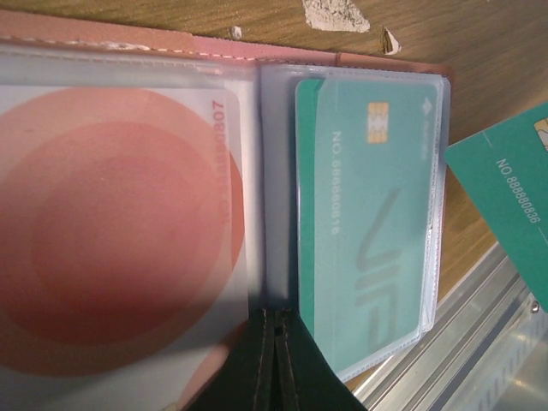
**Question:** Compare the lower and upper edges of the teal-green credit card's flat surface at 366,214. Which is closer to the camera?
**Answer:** upper

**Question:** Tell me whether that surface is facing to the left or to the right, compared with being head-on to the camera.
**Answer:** right

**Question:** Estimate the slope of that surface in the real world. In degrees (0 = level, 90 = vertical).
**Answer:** 2 deg

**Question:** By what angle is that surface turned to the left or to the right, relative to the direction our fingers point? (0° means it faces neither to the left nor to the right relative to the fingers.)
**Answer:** 34 deg right

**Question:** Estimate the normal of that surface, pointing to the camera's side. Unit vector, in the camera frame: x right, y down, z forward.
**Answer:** [0.56, 0.20, -0.81]

